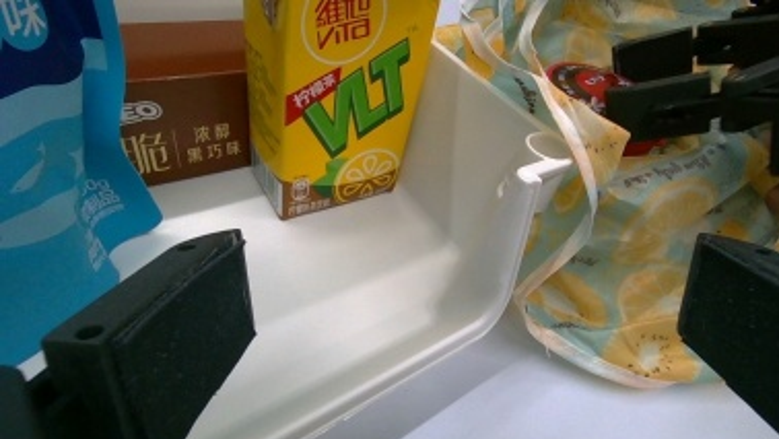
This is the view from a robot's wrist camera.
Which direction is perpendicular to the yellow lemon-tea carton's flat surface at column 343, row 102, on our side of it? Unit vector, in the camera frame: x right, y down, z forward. x=0.49, y=0.65, z=-0.58
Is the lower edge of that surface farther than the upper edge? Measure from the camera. Yep
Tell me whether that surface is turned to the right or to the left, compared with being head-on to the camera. To the right
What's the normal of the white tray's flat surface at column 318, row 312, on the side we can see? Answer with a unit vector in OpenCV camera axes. x=0.15, y=-0.70, z=-0.70
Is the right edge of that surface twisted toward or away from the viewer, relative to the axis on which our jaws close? Away from the viewer
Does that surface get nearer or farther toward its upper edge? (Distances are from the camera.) Farther
